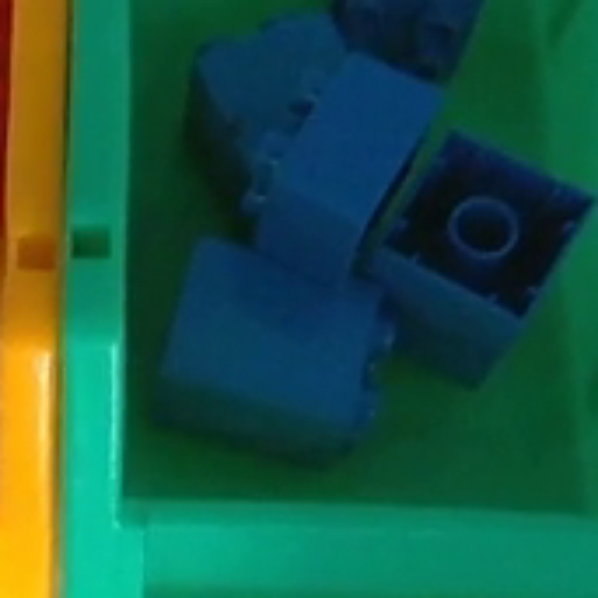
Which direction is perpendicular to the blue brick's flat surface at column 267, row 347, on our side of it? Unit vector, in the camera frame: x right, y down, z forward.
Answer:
(0.13, -0.37, -0.92)
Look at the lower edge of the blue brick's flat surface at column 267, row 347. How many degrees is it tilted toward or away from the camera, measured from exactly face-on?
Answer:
toward by 20 degrees
